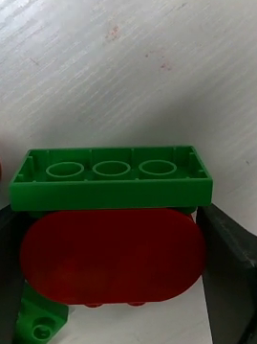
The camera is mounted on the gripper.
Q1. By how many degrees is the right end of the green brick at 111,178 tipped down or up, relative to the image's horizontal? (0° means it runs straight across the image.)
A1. 2° up.

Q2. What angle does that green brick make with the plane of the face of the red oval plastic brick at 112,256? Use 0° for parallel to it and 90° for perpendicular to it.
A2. 0°.

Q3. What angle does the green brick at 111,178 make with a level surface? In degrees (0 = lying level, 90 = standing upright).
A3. 3°.

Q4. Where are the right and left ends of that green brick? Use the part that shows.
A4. 212,174 and 9,182

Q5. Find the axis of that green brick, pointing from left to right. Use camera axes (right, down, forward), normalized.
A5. [1.00, -0.04, 0.01]

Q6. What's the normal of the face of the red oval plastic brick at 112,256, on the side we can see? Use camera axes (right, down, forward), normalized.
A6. [0.03, 0.37, -0.93]

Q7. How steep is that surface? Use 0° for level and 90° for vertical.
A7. 3°.

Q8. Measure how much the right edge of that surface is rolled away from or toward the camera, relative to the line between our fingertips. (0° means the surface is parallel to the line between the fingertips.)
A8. 2° away.

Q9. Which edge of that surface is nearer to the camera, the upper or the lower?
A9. Upper.

